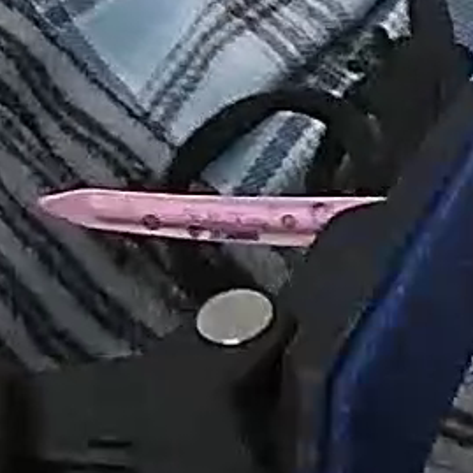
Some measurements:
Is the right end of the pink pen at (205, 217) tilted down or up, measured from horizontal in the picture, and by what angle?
down by 2°
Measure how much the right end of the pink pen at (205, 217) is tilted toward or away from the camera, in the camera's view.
away by 2°
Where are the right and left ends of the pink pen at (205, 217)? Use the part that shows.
(374, 217) and (37, 208)
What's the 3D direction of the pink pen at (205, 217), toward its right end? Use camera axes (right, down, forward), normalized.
x=1.00, y=-0.03, z=0.06
